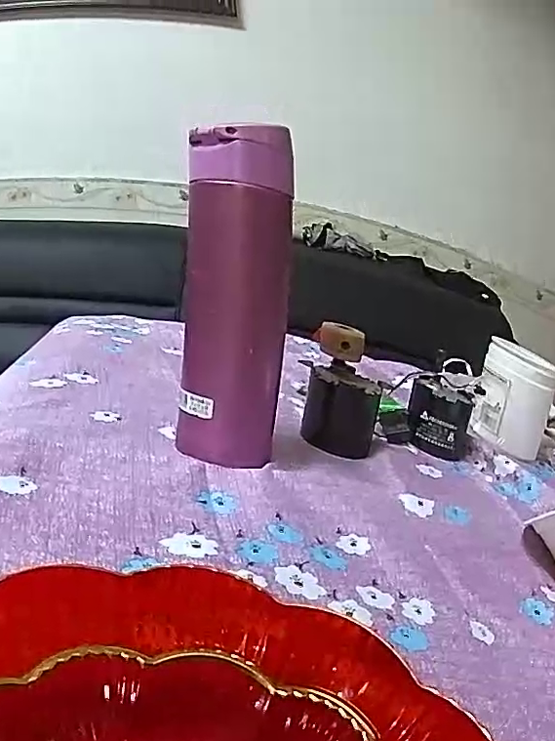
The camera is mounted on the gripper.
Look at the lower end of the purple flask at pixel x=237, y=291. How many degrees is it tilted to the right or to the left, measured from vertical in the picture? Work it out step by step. Ends: lower x=224, y=465; upper x=234, y=119
Result: 2 degrees left.
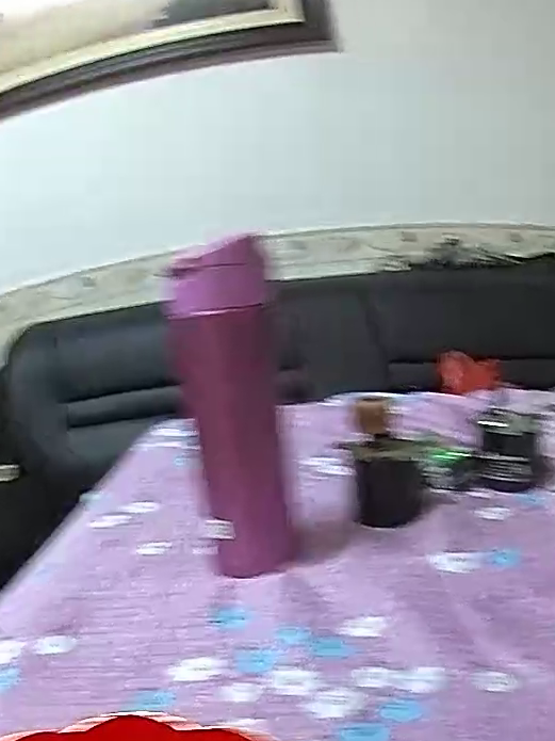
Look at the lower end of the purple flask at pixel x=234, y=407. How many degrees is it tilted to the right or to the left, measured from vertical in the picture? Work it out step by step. Ends: lower x=261, y=576; upper x=207, y=239
Result: 9 degrees right.
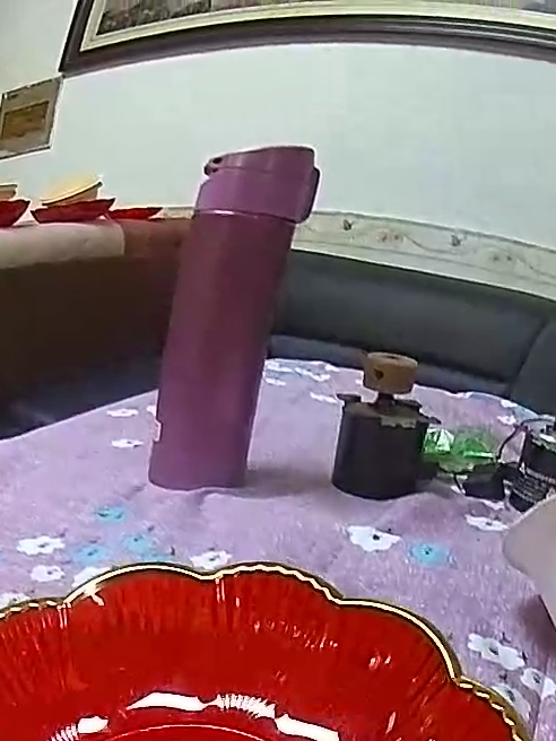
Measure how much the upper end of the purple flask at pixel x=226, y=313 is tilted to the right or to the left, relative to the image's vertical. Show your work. Ends: upper x=270, y=142; lower x=196, y=489
Result: 12 degrees right.
